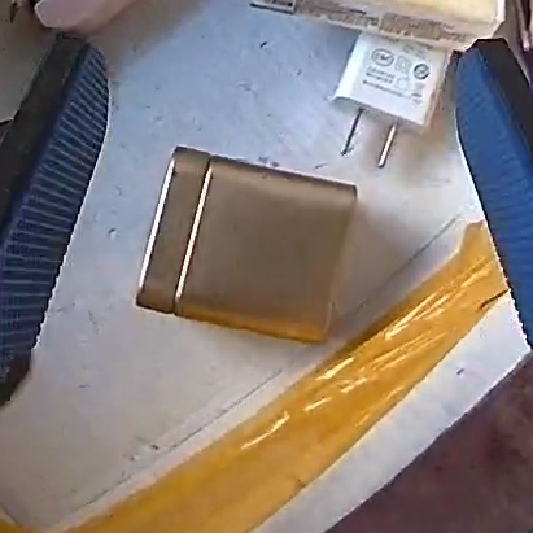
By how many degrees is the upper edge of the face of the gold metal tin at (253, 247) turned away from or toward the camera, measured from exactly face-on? 4° toward the camera.
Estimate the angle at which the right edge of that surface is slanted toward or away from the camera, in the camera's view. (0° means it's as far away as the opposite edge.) 2° away from the camera.
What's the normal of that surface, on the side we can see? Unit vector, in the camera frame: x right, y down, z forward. (0.06, 0.09, -0.99)
